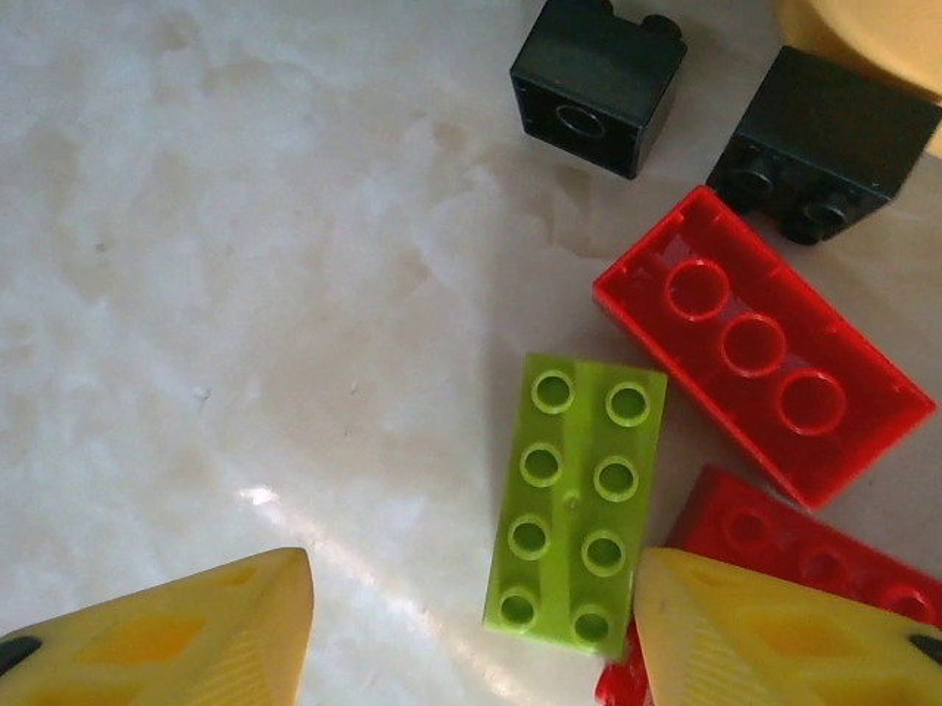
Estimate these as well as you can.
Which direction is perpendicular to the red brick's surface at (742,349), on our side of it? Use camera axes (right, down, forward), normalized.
[-0.24, -0.02, -0.97]
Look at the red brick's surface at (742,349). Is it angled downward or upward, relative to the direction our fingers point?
up
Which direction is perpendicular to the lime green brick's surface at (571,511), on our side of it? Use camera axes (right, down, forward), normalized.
[-0.21, -0.09, -0.97]
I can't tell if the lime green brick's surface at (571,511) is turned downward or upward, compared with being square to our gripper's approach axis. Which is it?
up
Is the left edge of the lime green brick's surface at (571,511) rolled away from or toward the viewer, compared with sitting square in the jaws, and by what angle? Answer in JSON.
{"direction": "away", "degrees": 12}
